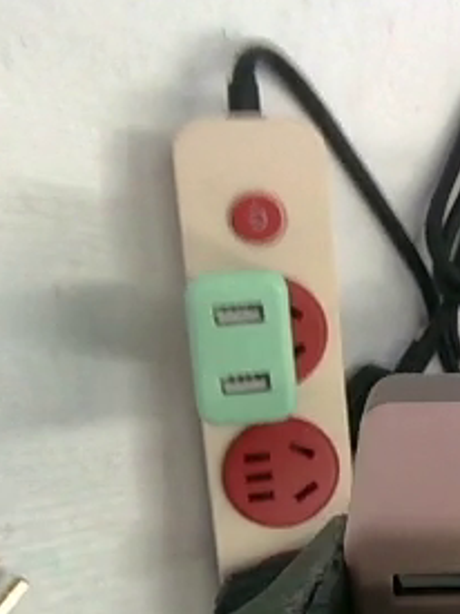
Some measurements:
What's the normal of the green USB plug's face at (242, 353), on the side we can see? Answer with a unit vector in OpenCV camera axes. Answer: (0.03, 0.07, -1.00)
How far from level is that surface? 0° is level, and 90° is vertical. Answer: 33 deg
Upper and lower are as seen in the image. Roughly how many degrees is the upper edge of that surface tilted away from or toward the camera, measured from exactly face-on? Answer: toward by 7 deg
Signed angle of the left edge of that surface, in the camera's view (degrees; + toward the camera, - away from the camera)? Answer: 3
